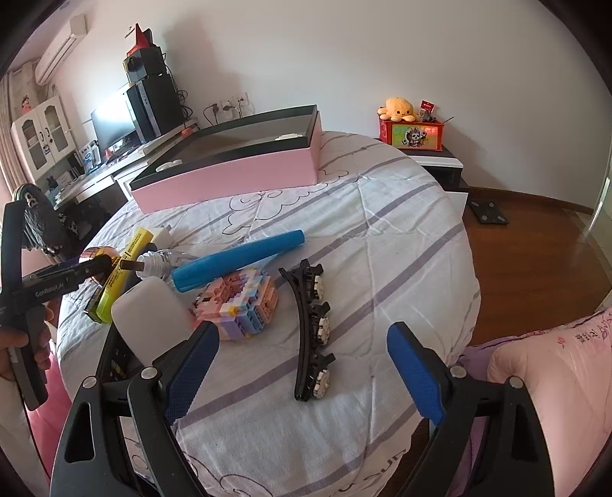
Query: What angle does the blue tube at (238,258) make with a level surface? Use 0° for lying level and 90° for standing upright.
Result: 14°
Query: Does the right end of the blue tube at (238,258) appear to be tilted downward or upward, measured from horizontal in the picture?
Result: upward
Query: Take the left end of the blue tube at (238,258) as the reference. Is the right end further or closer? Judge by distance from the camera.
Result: further
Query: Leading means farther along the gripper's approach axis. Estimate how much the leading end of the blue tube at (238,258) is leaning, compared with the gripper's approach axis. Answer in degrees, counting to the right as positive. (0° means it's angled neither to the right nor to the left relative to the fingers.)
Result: 56
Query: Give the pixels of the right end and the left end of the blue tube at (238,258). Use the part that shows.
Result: (303,234) and (173,282)
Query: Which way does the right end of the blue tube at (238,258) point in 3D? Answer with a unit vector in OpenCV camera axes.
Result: (0.80, -0.31, 0.51)
